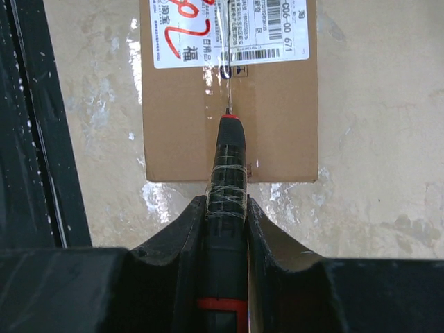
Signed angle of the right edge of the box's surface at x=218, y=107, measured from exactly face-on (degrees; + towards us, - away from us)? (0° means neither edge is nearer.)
1
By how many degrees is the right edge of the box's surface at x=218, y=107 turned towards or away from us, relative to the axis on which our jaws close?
1 degree away from us
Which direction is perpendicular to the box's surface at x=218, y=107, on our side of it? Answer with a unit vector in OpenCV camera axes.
[-0.01, 0.01, -1.00]
